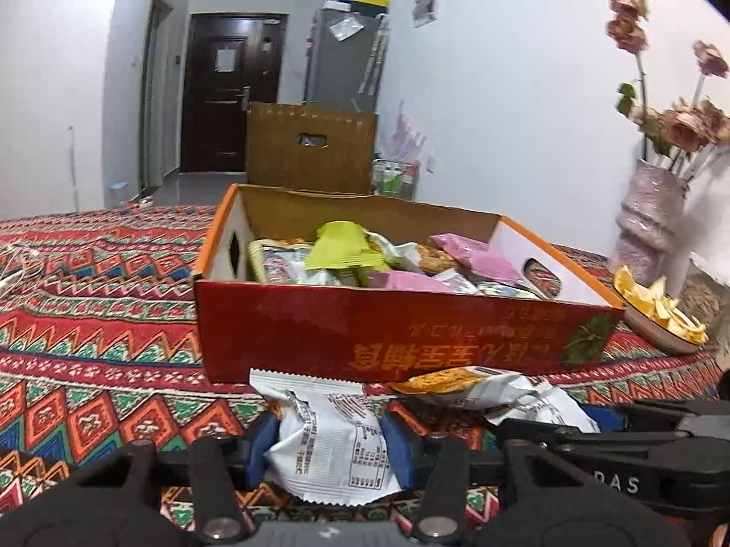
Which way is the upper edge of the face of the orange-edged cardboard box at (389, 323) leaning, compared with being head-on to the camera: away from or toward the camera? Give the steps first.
Normal (right, down, forward): x=0.20, y=0.47, z=-0.86
Result: Toward
